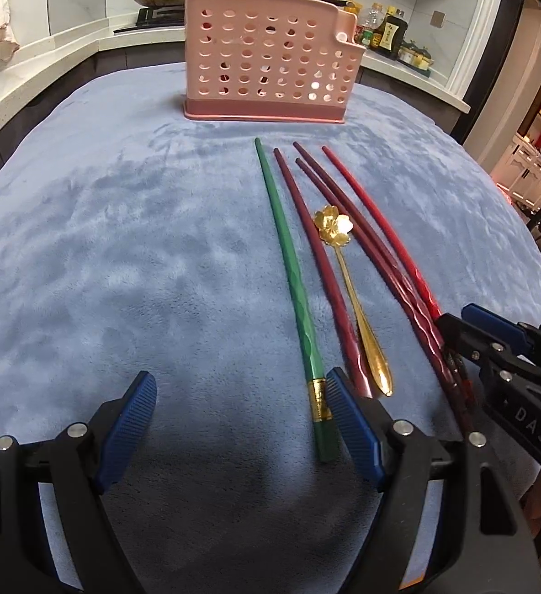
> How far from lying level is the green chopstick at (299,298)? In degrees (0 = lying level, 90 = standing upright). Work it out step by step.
Ends: lower (327,461); upper (256,138)
Axis, upper to lower (right, down, forward): (0.15, 0.87, -0.47)
Up: (0.18, -0.48, -0.86)
Result: 0 degrees.
